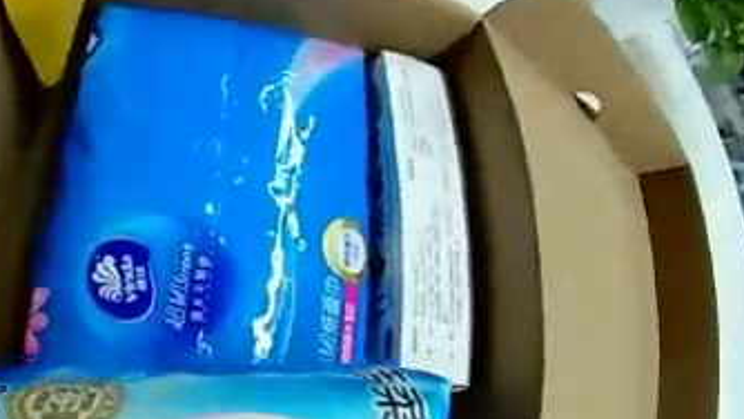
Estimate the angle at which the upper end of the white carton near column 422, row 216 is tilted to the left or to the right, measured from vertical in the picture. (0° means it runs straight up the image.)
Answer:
3° to the left
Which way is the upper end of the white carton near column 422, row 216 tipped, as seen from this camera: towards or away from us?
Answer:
Away from us
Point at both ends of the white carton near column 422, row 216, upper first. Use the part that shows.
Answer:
column 400, row 52 and column 420, row 382
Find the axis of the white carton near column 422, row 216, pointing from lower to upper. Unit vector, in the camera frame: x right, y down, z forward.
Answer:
[0.01, -0.91, 0.41]
